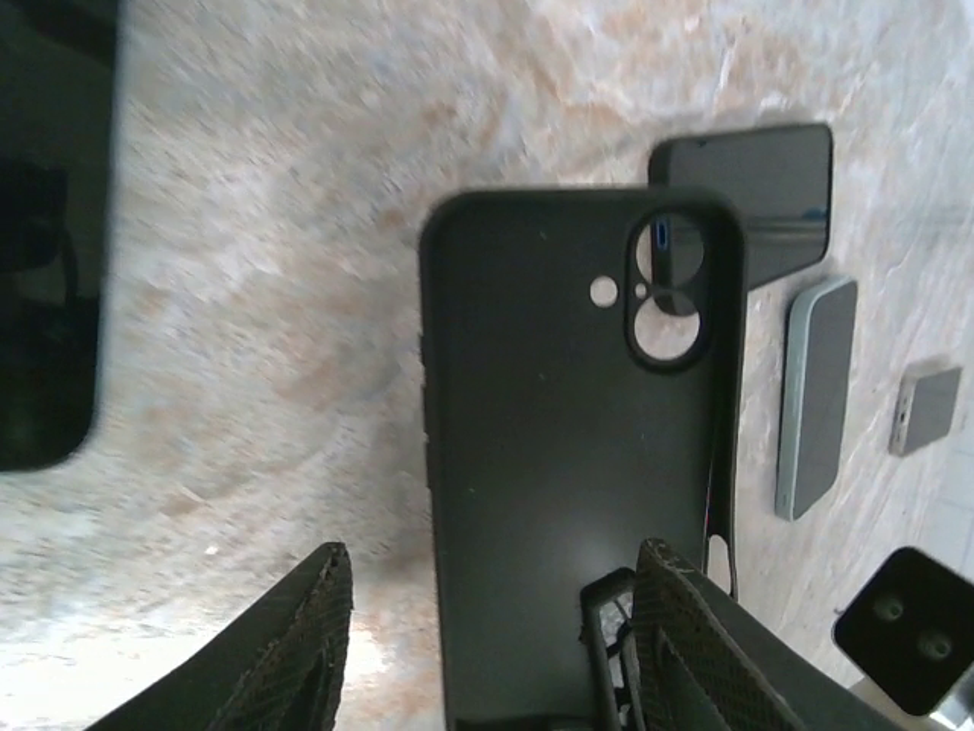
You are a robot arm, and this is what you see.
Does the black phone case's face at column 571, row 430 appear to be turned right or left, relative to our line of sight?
right

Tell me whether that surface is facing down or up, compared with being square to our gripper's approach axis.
up

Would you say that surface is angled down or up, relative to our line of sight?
down

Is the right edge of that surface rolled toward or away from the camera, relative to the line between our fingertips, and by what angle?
9° away from the camera

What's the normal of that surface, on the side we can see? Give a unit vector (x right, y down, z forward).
[0.14, 0.23, -0.96]

